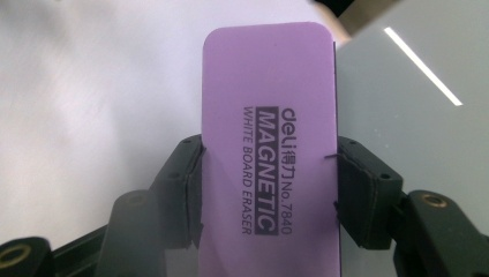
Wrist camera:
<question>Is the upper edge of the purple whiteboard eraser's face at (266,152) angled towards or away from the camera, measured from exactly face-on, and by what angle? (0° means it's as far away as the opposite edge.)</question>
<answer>away from the camera by 3°</answer>
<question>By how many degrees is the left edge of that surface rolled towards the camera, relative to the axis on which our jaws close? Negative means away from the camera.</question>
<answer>-7</answer>
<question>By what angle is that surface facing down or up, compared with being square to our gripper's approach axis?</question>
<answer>up by 25°</answer>
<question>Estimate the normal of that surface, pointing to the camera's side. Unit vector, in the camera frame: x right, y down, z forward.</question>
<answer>(-0.12, -0.11, -0.99)</answer>
